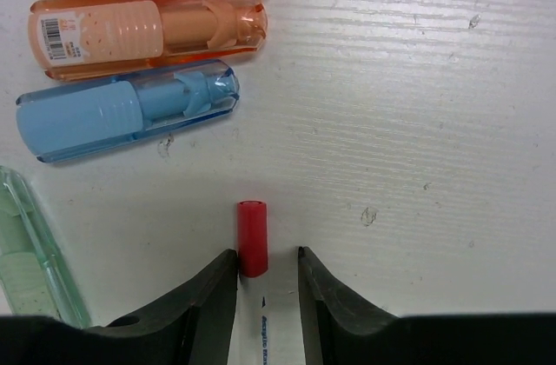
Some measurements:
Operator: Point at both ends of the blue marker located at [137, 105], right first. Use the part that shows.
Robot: [237, 78] and [21, 136]
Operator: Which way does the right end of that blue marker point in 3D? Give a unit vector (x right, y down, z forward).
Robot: (0.97, -0.25, 0.00)
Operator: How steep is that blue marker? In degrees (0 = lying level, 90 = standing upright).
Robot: 4 degrees.
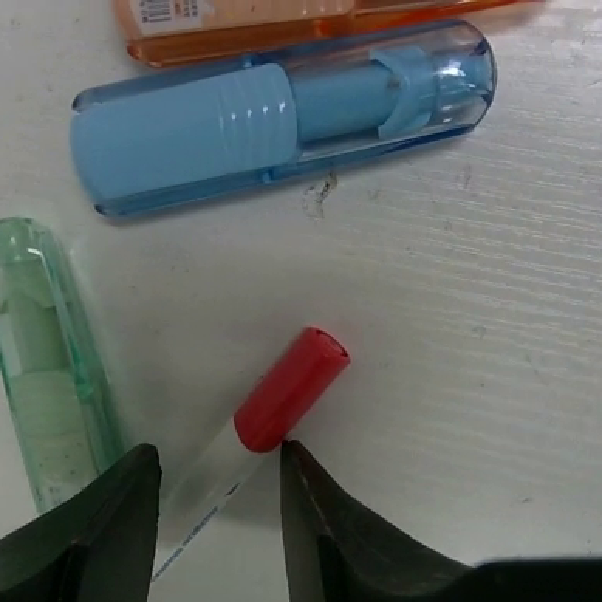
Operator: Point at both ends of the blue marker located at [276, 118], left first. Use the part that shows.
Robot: [76, 169] and [494, 64]
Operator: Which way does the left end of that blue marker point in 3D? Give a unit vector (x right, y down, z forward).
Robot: (-0.98, 0.17, 0.12)
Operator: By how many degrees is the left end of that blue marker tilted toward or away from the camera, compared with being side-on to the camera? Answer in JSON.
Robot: {"direction": "away", "degrees": 7}
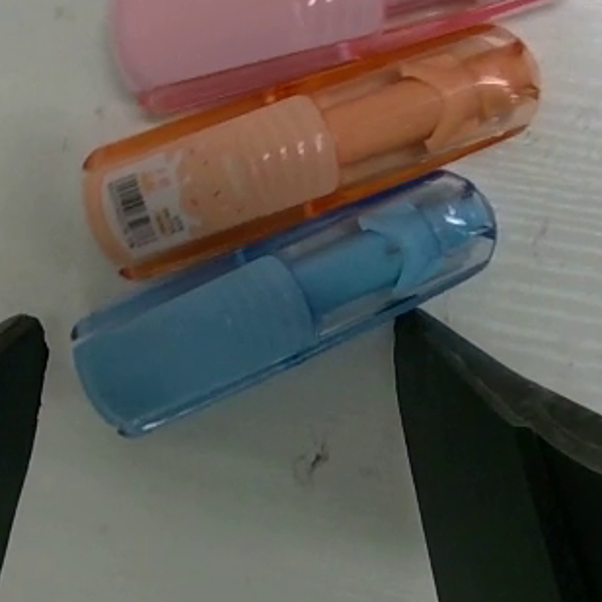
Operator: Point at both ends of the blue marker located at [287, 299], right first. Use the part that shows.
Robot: [490, 209] and [85, 388]
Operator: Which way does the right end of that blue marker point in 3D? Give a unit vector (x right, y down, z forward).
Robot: (0.91, -0.40, -0.11)
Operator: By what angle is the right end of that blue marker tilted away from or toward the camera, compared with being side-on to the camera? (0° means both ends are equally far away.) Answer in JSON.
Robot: {"direction": "toward", "degrees": 8}
